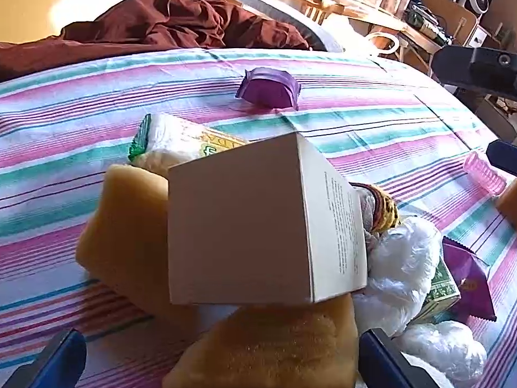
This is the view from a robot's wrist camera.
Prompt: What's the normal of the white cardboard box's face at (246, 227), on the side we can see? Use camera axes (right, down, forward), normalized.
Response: (-0.41, -0.21, -0.89)

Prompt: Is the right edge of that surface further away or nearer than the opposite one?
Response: Nearer

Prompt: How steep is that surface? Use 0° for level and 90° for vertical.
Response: 51°

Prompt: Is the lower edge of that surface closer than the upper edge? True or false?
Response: True

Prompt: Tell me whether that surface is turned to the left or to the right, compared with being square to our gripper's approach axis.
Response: Left

